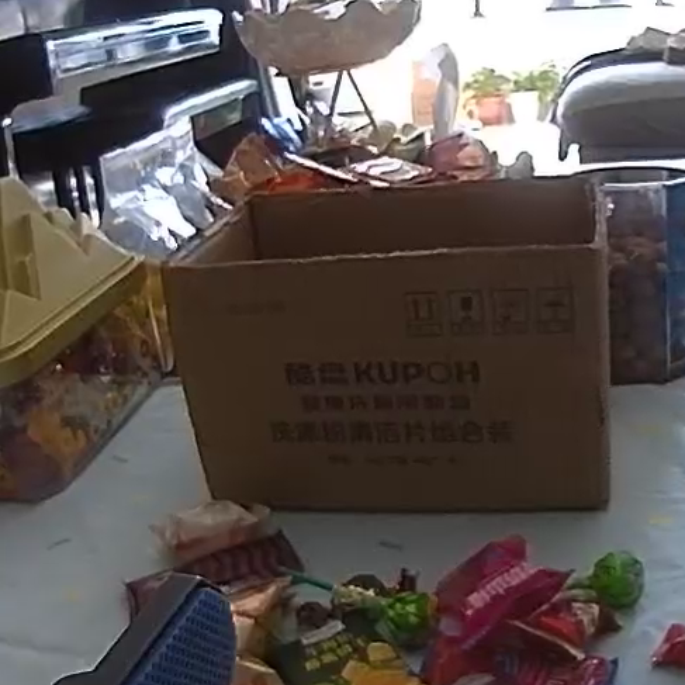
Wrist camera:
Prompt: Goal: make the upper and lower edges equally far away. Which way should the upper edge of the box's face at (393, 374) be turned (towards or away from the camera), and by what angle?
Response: turn it away from the camera by 28°

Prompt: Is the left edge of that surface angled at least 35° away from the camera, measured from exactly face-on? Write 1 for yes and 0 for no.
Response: 0

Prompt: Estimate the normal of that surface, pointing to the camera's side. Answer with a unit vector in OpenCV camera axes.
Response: x=-0.27, y=0.43, z=-0.86

